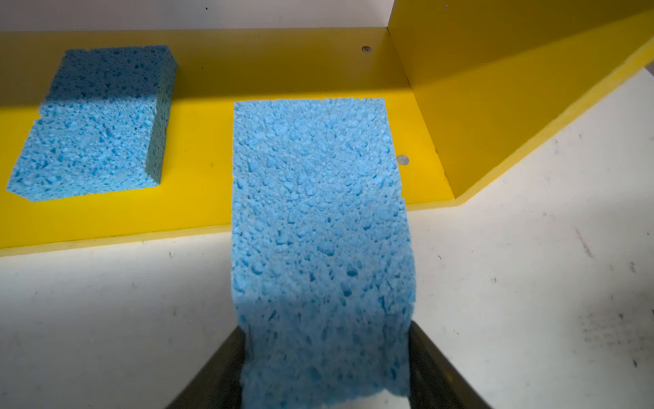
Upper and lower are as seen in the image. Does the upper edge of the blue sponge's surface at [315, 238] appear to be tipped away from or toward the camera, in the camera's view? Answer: Away
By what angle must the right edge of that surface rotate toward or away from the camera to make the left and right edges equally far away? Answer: Turn it toward the camera by 2 degrees
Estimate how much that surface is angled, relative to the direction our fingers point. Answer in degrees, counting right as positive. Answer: 5
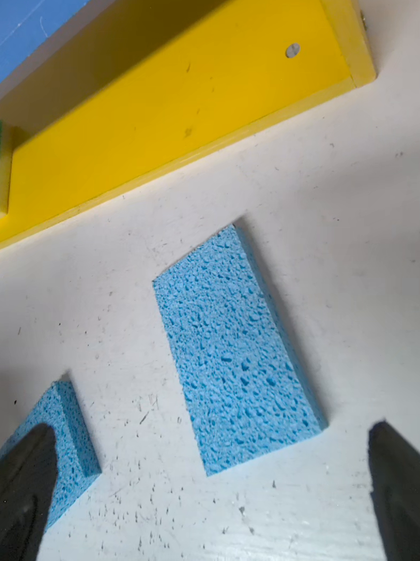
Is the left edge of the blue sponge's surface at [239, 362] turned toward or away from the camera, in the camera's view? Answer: Away
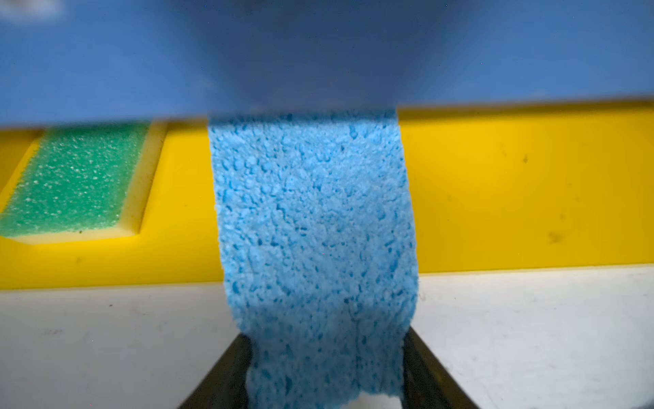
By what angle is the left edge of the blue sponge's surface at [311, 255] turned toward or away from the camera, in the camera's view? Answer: 0 degrees
